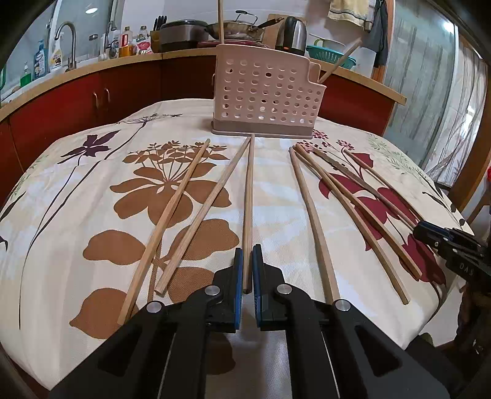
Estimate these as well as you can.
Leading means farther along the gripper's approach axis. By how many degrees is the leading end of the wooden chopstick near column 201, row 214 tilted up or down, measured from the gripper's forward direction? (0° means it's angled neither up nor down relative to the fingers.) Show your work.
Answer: Ends: upper column 250, row 137; lower column 158, row 293
Axis, lower to upper (right, down, forward): (0.25, -0.61, 0.75)
Fingers: (0.00, -0.23, 0.97)
Result: 26 degrees up
